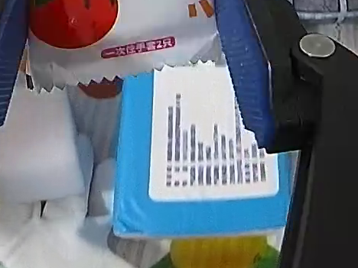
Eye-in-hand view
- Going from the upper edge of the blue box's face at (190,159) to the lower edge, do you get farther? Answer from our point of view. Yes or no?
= No
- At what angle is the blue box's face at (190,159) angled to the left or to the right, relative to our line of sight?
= To the right by 1°
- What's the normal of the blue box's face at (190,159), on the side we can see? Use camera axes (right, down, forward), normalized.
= [0.00, -0.23, -0.97]
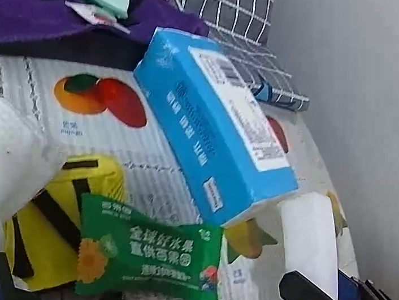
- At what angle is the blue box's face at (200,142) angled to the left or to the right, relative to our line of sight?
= To the left by 43°
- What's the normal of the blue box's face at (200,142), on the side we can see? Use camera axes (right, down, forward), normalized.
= [-0.68, 0.08, -0.73]
